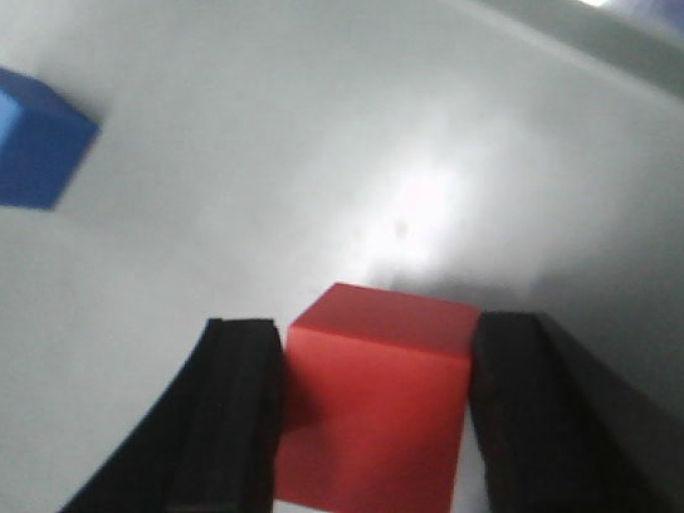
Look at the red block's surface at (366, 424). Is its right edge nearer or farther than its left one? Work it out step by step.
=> Normal (right, down, forward): (-0.23, 0.22, -0.95)
Result: nearer
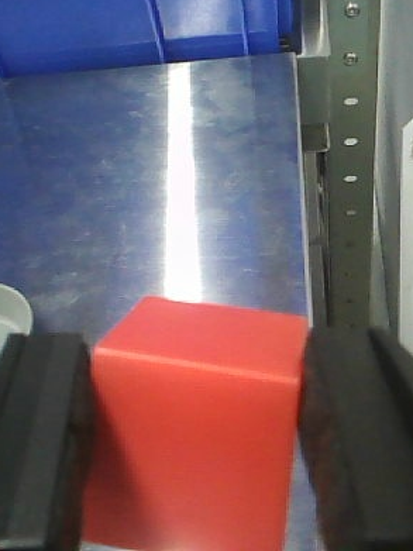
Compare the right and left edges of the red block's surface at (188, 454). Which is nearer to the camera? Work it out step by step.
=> Normal (right, down, forward): (-0.12, 0.38, -0.92)
Result: right
